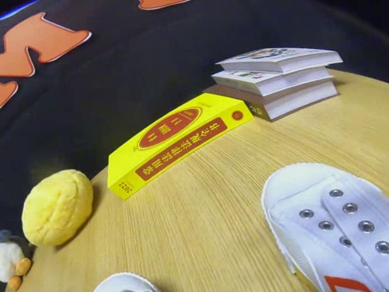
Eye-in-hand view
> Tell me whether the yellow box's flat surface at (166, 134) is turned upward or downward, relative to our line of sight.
Up.
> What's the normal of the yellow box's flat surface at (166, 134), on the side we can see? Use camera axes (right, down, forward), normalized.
(-0.54, -0.73, -0.41)
